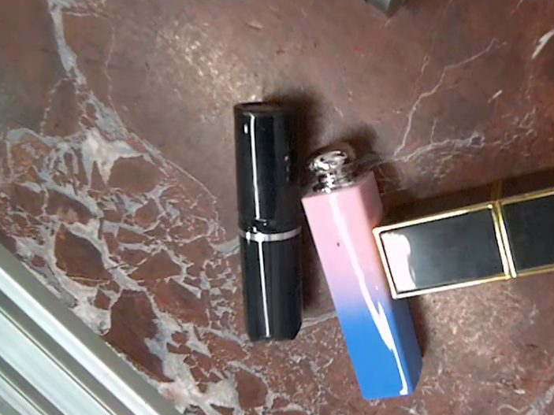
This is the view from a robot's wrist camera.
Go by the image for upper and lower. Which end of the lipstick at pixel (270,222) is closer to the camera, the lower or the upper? upper
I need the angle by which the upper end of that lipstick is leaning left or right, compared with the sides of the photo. 3 deg left
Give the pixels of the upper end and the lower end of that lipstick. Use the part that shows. (262,102) and (277,341)
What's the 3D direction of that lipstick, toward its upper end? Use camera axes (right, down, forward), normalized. [-0.05, -0.96, -0.26]
